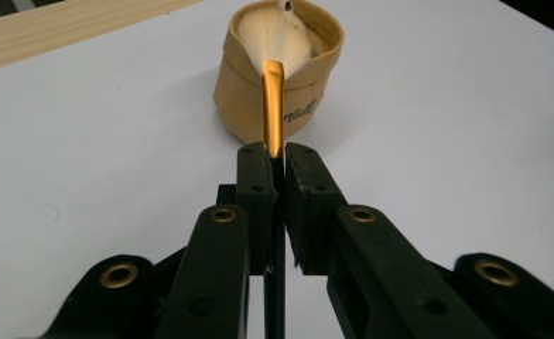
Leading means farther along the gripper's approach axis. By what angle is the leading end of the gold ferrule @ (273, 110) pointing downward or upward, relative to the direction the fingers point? 68° up
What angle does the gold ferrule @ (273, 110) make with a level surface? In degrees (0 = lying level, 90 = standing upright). 26°
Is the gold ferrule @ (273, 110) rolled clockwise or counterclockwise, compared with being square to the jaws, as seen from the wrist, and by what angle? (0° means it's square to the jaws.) 1° CCW
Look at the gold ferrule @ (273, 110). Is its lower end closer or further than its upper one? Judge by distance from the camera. closer
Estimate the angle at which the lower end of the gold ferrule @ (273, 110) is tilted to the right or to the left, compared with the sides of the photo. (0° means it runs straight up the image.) 1° right
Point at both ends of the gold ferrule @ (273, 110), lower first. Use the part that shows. (274, 157) and (273, 59)
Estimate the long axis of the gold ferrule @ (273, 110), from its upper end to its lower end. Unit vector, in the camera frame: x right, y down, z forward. [0.02, 1.00, -0.09]
